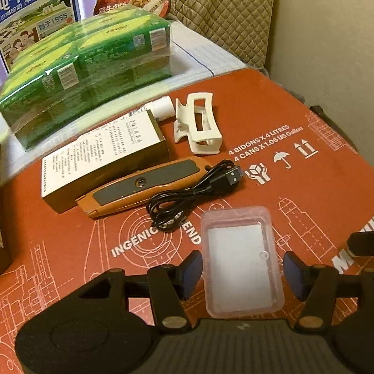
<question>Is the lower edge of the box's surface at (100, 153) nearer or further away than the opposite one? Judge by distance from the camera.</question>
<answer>Nearer</answer>
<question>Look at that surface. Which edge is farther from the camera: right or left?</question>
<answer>Left</answer>
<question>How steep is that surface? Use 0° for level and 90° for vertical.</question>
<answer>0 degrees</answer>
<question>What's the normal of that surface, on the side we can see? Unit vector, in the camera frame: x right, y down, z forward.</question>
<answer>[-0.10, -0.54, -0.84]</answer>
